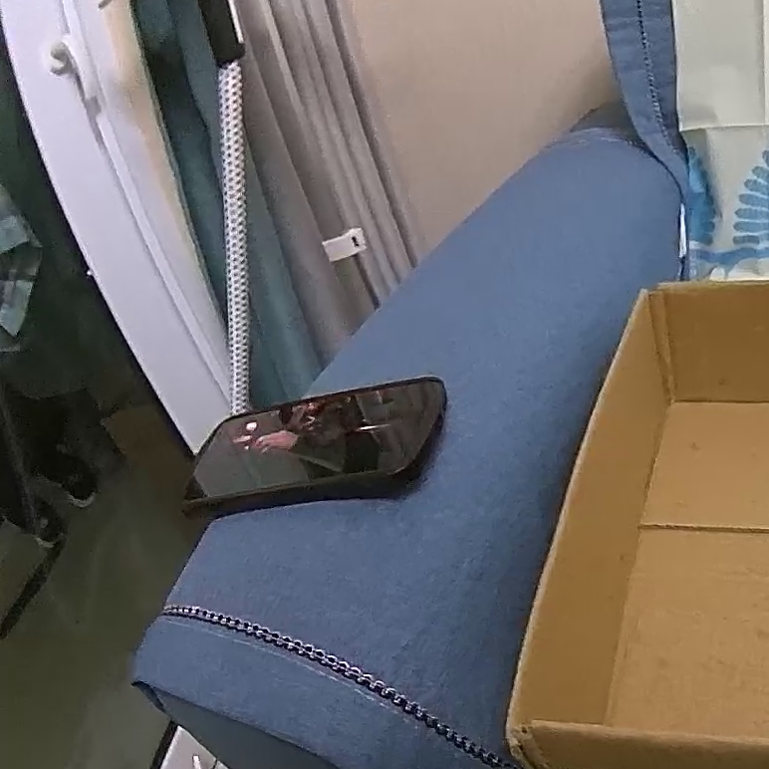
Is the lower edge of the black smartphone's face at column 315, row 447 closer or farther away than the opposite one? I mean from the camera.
closer
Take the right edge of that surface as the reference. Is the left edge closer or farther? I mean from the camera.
farther
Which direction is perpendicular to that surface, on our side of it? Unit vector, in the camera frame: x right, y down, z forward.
x=-0.33, y=-0.79, z=-0.51
